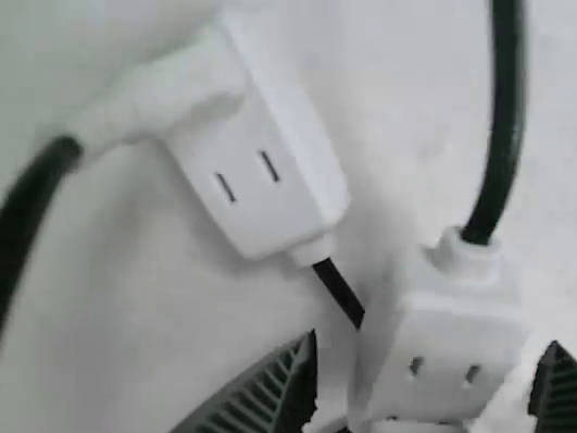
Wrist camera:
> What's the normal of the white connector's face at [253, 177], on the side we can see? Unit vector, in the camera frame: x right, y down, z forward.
[-0.24, 0.34, -0.91]
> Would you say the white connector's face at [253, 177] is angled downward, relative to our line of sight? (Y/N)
Y
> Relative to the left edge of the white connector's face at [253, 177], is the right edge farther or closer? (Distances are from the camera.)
Closer
